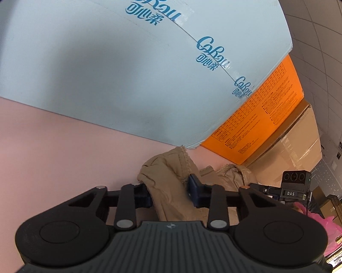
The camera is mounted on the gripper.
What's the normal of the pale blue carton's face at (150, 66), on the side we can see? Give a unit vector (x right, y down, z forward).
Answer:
x=0.38, y=0.72, z=-0.58
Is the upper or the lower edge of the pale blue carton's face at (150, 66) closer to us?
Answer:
upper
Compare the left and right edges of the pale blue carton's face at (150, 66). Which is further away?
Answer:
right
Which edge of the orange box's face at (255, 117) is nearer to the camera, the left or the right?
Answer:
left
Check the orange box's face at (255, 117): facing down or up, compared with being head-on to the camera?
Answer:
down
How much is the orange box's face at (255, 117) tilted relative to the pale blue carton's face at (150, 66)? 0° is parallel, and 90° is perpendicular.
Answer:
16 degrees
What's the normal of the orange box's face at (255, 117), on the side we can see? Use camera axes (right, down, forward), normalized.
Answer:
x=0.19, y=0.61, z=-0.77
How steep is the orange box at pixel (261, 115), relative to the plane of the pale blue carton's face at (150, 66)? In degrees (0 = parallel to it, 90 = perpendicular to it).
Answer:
2 degrees
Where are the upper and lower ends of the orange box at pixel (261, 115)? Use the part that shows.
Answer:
(300, 66) and (216, 162)
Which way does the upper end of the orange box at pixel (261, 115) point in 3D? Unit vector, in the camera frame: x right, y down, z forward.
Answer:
x=0.57, y=-0.70, z=-0.42
